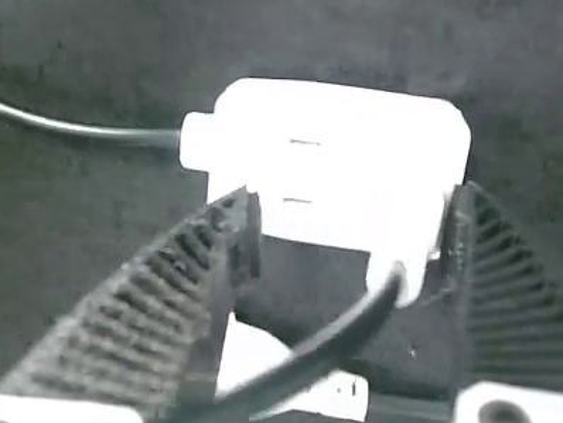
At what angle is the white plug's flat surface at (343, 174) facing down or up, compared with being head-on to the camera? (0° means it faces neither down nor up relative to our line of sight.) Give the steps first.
Normal (right, down, forward): [-0.20, 0.07, -0.98]
Result: 1° down
